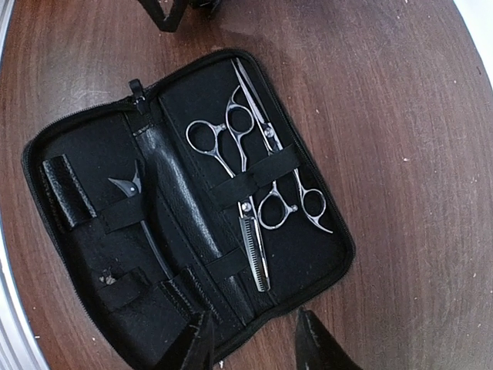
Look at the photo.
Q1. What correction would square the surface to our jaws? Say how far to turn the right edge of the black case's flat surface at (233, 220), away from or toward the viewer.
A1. Turn it 10° toward the viewer

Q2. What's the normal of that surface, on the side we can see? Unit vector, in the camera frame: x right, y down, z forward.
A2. [0.14, -0.04, -0.99]

